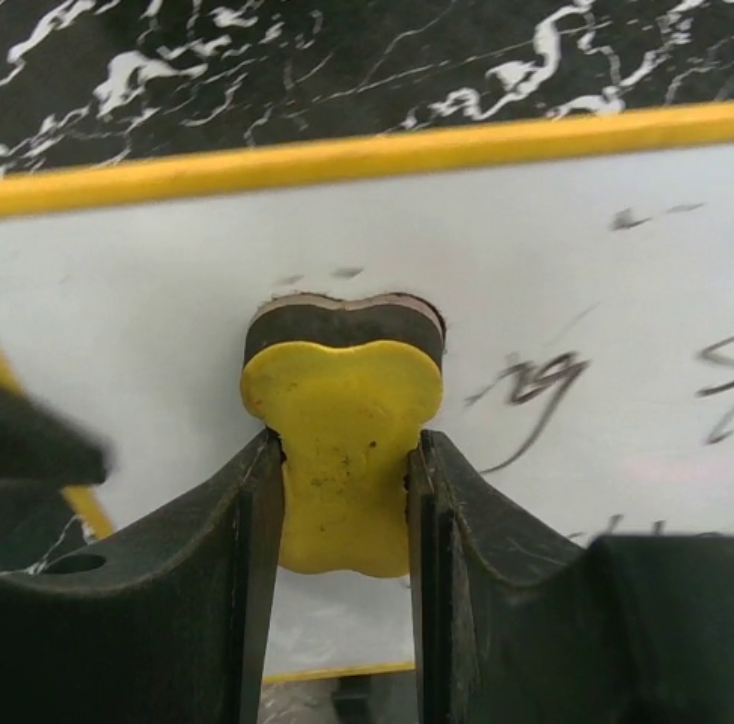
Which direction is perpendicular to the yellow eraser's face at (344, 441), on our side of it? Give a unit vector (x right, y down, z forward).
x=-0.03, y=0.53, z=-0.84
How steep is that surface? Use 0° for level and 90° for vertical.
45 degrees.
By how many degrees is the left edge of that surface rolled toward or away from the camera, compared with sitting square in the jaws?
Away by 2 degrees.
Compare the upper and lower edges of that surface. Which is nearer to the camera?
Upper.
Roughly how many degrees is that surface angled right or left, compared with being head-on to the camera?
Left by 4 degrees.
